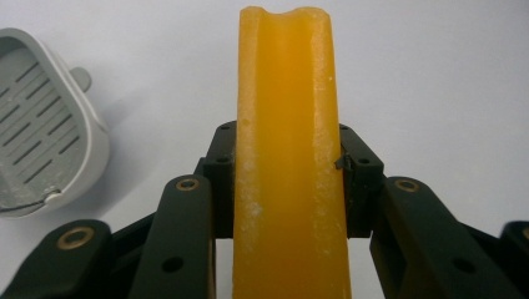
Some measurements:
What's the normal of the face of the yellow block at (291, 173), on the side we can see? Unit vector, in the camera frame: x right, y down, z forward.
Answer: (0.04, -0.26, -0.96)
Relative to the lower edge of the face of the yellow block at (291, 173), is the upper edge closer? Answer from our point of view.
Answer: no
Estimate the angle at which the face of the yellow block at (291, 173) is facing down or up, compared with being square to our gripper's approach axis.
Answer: 33 degrees up
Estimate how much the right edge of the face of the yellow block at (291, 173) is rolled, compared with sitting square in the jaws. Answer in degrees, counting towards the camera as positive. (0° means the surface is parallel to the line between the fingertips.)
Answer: -2
